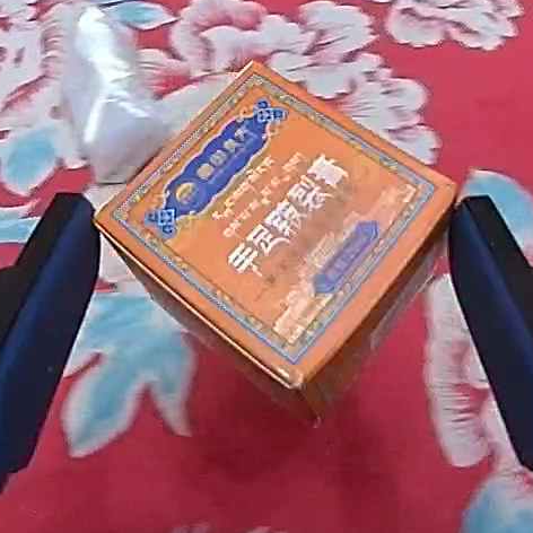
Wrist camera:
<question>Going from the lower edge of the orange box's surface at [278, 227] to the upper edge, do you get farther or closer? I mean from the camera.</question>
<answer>farther</answer>
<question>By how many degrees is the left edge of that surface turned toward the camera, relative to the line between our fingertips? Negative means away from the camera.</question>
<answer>-4</answer>
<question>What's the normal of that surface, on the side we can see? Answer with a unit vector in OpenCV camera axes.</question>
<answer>[-0.08, -0.34, -0.94]</answer>
